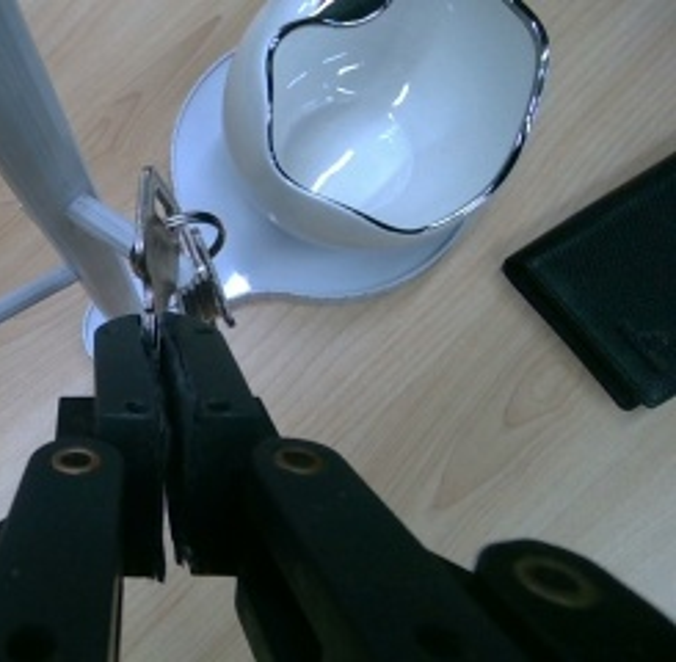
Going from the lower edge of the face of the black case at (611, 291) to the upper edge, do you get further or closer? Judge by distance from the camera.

further

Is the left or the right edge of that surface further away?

right

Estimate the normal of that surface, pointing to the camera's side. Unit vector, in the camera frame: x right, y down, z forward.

x=0.25, y=-0.21, z=-0.95

